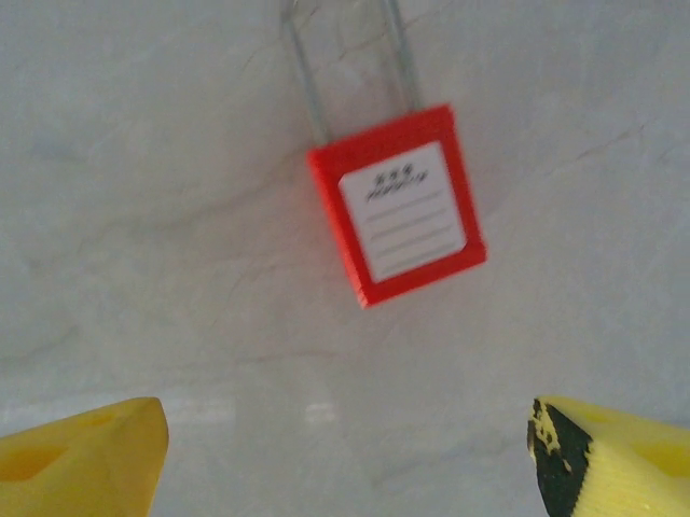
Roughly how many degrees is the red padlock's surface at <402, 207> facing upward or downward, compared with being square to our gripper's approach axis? upward by 8 degrees
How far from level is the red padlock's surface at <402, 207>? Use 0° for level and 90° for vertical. 1 degree
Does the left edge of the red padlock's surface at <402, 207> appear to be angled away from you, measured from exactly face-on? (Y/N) N
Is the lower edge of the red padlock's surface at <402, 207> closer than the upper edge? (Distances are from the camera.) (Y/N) N
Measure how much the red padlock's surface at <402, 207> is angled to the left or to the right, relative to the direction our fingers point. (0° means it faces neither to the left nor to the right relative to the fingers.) to the right by 8 degrees
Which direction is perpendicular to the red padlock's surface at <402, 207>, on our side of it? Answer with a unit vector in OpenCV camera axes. [0.13, 0.30, -0.94]
